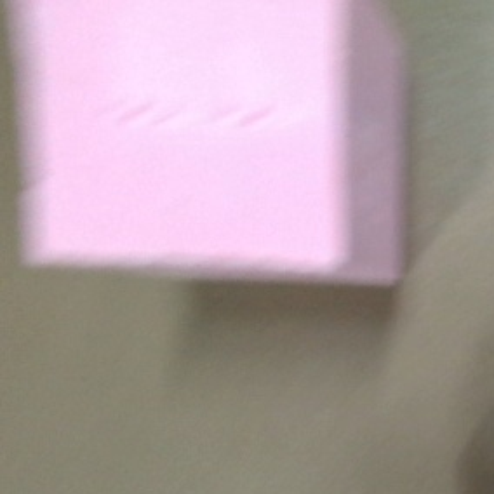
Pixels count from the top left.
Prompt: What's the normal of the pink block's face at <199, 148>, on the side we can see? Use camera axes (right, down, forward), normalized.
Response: (-0.39, -0.08, -0.92)

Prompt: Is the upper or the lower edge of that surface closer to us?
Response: Lower.

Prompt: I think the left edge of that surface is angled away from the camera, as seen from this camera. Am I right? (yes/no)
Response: Yes.

